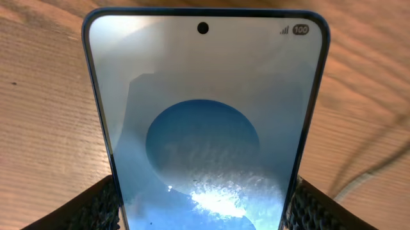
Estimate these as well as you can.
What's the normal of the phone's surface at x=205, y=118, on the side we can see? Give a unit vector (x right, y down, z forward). (-0.03, 0.37, -0.93)
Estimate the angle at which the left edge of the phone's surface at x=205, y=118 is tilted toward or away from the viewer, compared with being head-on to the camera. away from the viewer by 1 degree
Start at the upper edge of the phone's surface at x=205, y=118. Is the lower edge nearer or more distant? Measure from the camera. more distant
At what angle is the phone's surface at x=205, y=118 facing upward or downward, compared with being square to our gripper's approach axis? upward by 4 degrees
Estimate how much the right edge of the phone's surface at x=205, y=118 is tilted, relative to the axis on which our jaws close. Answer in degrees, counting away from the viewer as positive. -1
